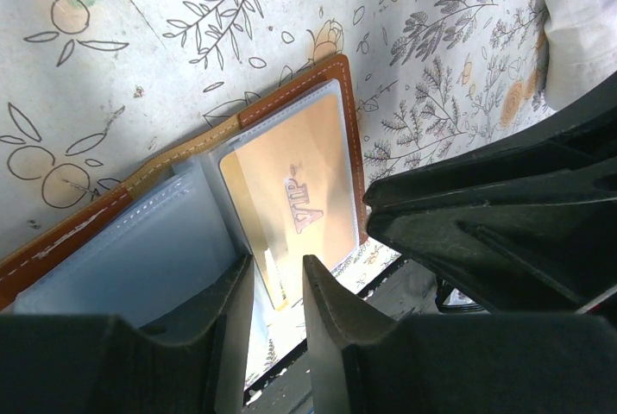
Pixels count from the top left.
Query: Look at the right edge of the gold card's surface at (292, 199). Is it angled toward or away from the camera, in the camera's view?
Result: Away from the camera
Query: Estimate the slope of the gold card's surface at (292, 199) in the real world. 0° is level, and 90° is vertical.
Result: 1 degree
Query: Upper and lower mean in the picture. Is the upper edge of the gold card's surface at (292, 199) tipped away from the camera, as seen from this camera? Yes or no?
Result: No
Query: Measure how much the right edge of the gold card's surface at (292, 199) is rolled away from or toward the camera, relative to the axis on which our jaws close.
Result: 41 degrees away from the camera
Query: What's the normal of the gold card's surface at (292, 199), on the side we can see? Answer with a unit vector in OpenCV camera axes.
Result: [0.69, 0.36, -0.62]
